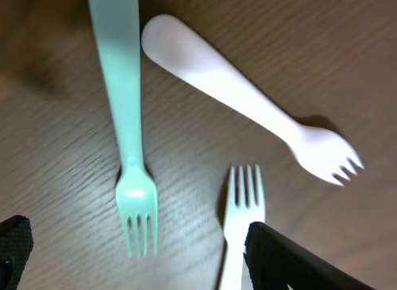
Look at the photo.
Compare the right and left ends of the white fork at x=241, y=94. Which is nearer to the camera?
left
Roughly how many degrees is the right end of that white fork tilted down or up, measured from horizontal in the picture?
down by 36°
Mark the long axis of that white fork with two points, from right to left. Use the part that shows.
x=353, y=176 and x=145, y=25
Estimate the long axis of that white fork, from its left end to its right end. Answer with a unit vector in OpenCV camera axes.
x=0.75, y=0.48, z=0.45
